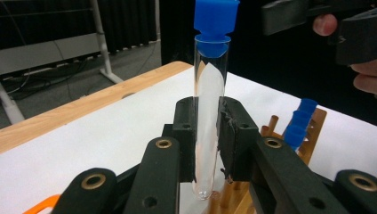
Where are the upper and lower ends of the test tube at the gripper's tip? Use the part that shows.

[213, 35] and [203, 199]

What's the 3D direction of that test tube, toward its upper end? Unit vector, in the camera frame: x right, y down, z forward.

[0.00, -0.86, -0.51]

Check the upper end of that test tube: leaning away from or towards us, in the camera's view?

Towards us.

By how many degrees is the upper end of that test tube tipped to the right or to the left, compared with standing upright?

3 deg to the left.

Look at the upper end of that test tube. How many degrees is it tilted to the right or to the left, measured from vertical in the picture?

3 deg to the right.

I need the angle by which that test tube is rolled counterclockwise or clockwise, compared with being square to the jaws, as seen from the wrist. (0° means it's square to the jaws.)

0 deg.

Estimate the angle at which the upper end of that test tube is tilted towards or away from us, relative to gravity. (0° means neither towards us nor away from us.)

4 deg away from us.

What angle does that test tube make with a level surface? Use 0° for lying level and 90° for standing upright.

85 deg.

